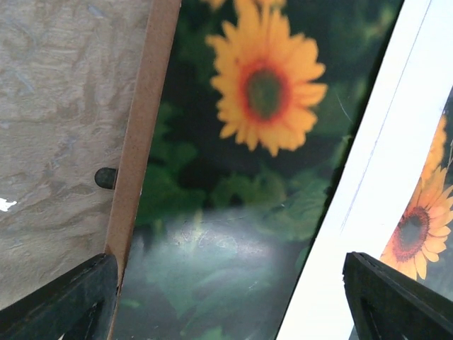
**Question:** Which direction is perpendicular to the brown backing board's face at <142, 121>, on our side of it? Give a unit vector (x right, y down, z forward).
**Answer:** [0.29, 0.24, -0.93]

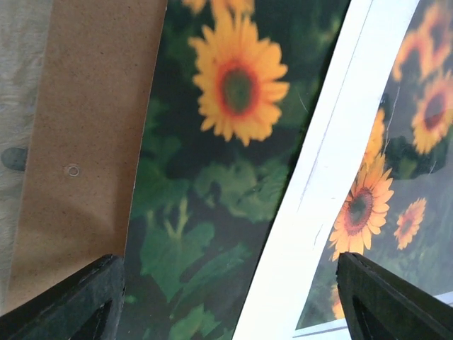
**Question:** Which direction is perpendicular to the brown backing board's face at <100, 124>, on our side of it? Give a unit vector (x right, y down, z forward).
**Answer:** [0.48, 0.24, -0.84]

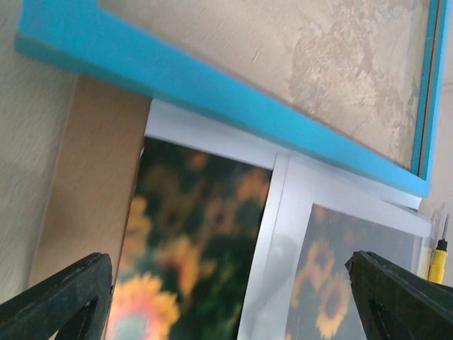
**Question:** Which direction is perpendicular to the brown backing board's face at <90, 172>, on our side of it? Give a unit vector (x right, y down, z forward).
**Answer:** [0.63, 0.05, -0.78]

